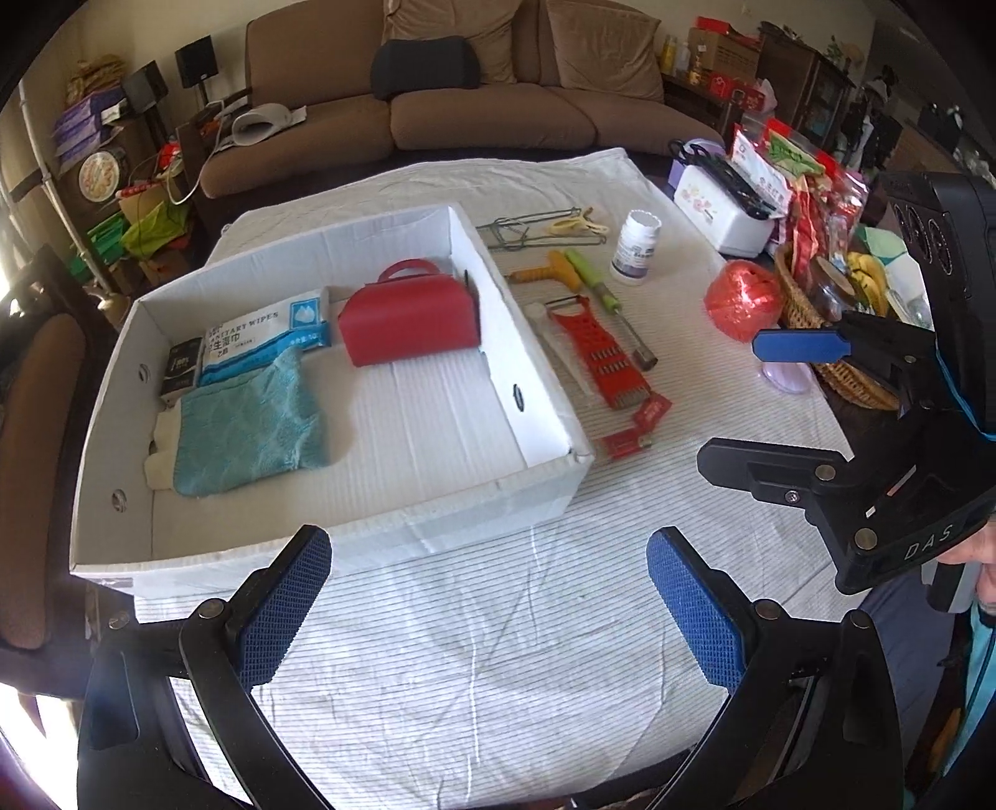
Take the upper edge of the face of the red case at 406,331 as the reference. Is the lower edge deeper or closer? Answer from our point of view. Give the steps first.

Normal (right, down, forward): x=0.17, y=0.69, z=-0.71
Result: deeper

